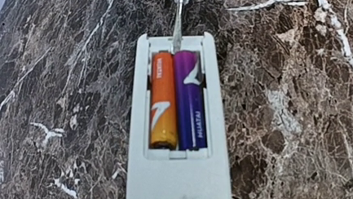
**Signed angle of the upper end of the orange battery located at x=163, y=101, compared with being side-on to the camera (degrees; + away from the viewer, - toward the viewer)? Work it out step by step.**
Ends: upper x=163, y=52; lower x=164, y=149
Axis, lower to upper (right, down, forward): (-0.03, -0.85, 0.53)
Result: 33

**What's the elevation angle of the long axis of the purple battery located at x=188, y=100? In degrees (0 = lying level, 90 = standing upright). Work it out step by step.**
Ends: upper x=184, y=51; lower x=192, y=149
Axis, lower to upper (right, down, forward): (-0.05, -0.86, 0.51)
Up: (-0.44, -0.33, -0.84)
Result: 7 deg

